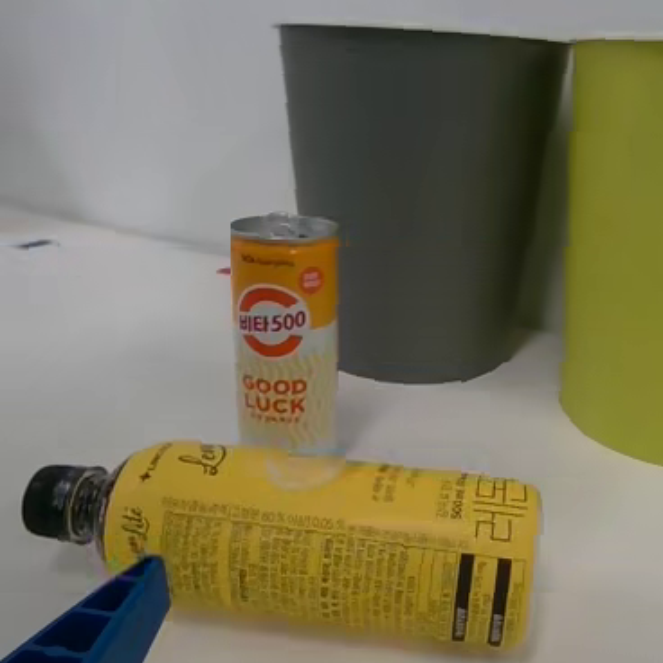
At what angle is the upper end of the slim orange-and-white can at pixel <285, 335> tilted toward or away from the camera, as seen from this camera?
Toward the camera by 22°
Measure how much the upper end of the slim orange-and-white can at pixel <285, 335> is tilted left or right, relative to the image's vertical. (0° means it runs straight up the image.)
Left by 2°
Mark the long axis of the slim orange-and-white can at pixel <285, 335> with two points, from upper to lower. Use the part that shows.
<281, 213> and <290, 455>
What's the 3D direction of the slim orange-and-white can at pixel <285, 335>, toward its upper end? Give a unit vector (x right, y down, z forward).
[-0.01, -0.93, -0.36]
